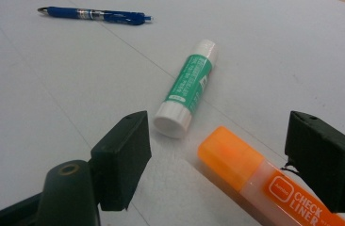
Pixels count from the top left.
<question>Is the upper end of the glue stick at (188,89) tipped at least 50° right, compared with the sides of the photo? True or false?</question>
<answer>false</answer>
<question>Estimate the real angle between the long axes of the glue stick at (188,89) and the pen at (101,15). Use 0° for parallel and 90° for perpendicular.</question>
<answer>80°</answer>
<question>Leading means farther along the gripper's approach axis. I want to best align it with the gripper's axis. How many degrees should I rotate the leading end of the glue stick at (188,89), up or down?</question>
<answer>turn it down by 35°</answer>
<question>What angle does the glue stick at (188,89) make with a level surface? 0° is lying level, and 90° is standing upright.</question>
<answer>2°</answer>
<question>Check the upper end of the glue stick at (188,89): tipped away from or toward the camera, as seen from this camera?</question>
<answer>away</answer>
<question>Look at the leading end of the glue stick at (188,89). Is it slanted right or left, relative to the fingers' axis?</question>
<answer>right</answer>
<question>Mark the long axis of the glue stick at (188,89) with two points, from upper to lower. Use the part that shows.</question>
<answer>(211,41) and (166,135)</answer>
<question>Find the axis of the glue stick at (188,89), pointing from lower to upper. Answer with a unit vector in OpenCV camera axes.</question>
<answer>(0.37, -0.76, 0.53)</answer>
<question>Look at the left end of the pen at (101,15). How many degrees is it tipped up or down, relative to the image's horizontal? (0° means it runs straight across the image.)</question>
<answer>up by 5°</answer>
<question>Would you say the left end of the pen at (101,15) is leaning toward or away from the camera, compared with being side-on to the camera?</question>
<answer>away</answer>
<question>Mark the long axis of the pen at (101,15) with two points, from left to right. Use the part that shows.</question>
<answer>(38,10) and (152,20)</answer>
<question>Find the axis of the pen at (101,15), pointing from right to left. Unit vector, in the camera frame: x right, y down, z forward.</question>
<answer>(-0.97, -0.12, 0.19)</answer>
